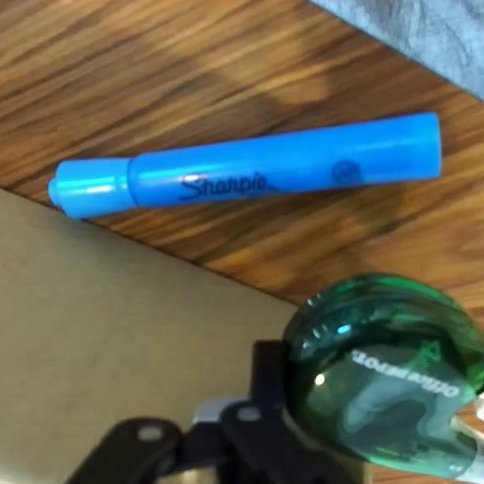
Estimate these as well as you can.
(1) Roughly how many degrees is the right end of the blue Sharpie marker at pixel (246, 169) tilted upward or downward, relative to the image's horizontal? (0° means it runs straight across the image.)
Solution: upward by 8°
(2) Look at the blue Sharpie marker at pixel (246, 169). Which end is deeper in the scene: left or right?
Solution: the left end
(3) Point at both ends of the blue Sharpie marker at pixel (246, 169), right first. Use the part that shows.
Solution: (440, 142) and (49, 196)
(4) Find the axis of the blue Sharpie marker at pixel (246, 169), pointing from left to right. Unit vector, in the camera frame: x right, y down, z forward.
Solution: (0.97, -0.12, -0.22)
